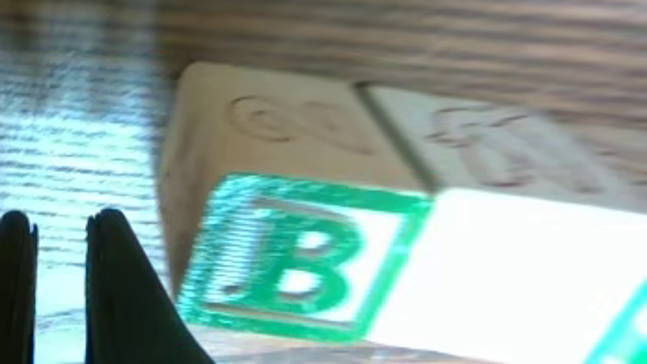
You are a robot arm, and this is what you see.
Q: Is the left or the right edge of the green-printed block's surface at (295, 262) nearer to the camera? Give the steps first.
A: Normal (right, down, forward): (0.28, 0.60, -0.75)
Result: Left.
